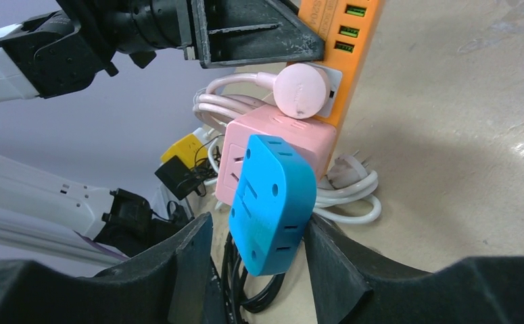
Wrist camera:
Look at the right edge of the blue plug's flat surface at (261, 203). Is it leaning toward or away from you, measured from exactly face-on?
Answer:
toward me
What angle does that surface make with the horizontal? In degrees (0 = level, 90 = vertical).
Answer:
21 degrees
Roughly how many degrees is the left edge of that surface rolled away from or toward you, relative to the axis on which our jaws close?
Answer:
away from me by 62 degrees
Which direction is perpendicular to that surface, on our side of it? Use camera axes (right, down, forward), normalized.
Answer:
[-0.88, -0.07, -0.46]
